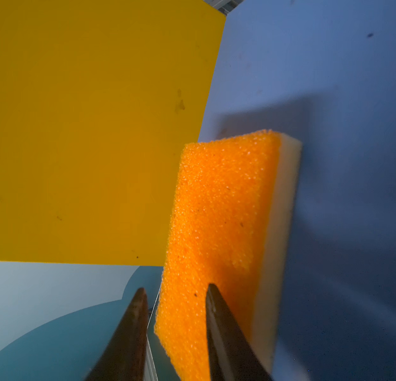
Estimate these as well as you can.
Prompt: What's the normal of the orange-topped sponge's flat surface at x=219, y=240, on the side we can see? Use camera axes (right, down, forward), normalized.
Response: x=-0.79, y=-0.13, z=-0.60

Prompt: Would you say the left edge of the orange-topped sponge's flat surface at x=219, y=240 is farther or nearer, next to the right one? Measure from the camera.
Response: Farther

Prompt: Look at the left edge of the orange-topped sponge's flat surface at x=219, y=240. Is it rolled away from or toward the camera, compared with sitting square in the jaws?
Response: Away

